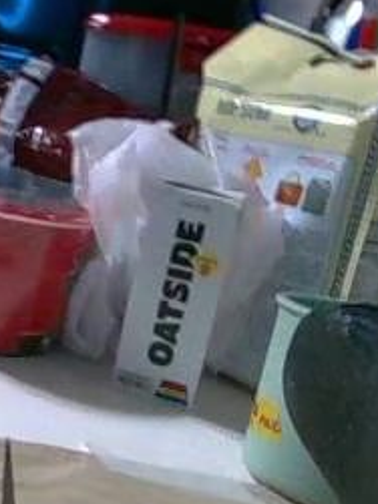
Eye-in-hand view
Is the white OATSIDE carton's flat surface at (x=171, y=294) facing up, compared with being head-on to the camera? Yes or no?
no
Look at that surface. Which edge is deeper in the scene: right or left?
left
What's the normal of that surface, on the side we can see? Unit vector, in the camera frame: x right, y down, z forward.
[-0.18, 0.22, -0.96]
